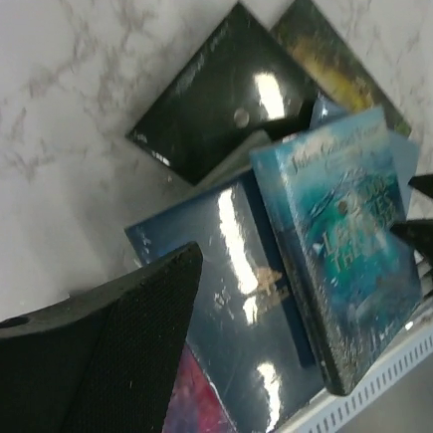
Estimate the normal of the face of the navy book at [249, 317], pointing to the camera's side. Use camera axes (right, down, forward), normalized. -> x=0.27, y=0.10, z=-0.96
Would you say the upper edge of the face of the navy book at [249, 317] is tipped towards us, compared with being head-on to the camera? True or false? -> True.
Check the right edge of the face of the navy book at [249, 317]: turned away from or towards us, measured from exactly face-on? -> Away from us.
